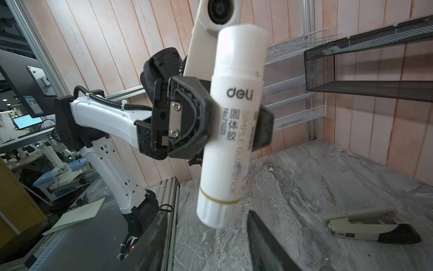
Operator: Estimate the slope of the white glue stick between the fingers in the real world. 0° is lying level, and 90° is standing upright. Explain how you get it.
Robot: Ends: lower 215,228; upper 247,24
Axis, upper to lower (right, down, forward): x=-0.15, y=0.97, z=0.20
Up: x=-0.24, y=-0.91, z=-0.35
Result: 66 degrees
